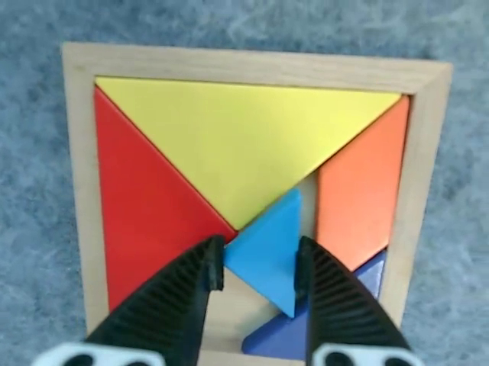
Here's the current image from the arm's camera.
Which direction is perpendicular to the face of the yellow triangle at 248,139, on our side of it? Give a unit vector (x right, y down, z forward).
(-0.09, 0.29, -0.95)
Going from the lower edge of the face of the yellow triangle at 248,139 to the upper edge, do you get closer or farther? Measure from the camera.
closer
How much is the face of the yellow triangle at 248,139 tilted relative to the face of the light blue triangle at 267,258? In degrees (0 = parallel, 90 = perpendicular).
5°
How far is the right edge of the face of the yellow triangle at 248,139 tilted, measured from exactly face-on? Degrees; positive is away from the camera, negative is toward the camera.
-5
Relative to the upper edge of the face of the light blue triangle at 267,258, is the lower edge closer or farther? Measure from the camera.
farther
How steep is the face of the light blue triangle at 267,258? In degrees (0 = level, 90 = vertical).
6°
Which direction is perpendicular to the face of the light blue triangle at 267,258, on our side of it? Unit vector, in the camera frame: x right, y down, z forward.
(0.00, 0.30, -0.95)
